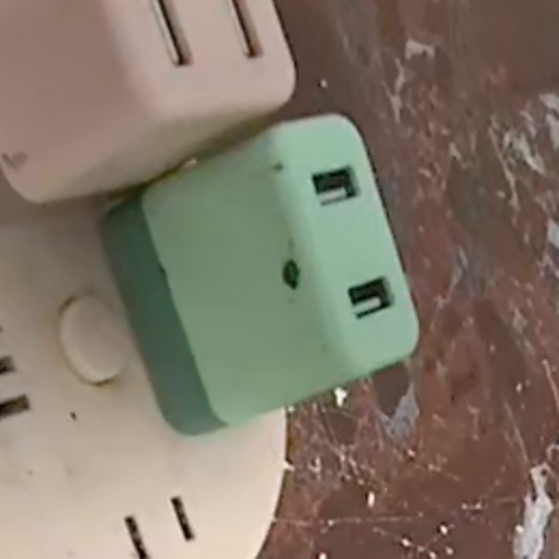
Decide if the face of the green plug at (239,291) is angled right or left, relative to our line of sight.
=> left
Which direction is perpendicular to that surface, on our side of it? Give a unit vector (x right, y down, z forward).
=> x=-0.57, y=0.21, z=-0.79
